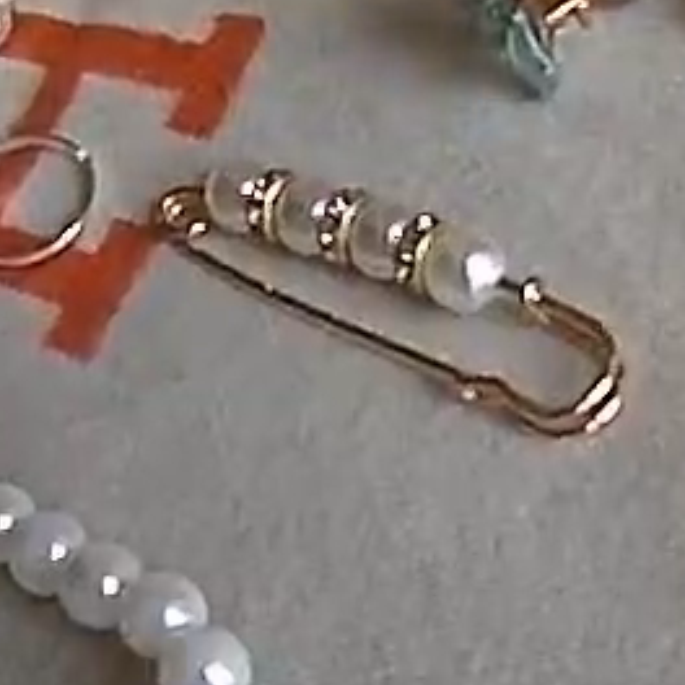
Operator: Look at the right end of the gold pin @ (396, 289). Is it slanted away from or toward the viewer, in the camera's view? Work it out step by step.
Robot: Ends: right (622, 401); left (168, 181)
Axis, left to right (right, down, forward): [0.80, 0.41, -0.45]
Result: Toward
